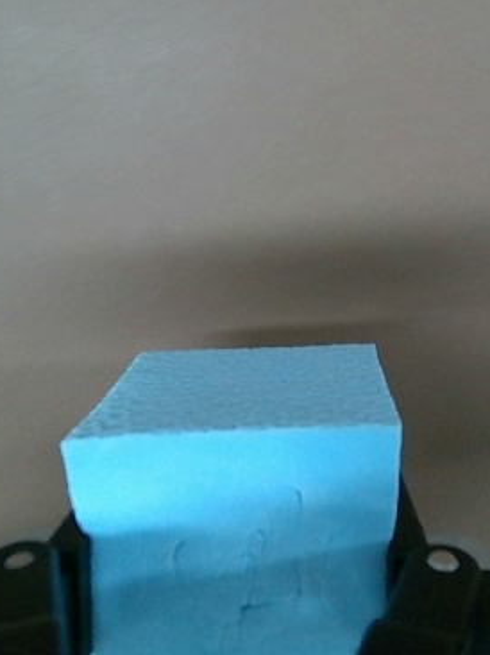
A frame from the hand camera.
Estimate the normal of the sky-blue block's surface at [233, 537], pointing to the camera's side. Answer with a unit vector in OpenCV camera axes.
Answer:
x=-0.03, y=0.27, z=-0.96
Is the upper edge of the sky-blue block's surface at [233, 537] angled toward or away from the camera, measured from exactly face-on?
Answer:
Toward
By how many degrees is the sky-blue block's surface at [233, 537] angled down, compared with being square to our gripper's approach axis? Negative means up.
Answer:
3
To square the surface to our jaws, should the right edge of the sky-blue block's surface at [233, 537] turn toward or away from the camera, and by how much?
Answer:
Turn it toward the camera by 2 degrees
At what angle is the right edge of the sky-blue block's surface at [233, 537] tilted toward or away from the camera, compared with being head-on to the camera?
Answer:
Toward by 2 degrees
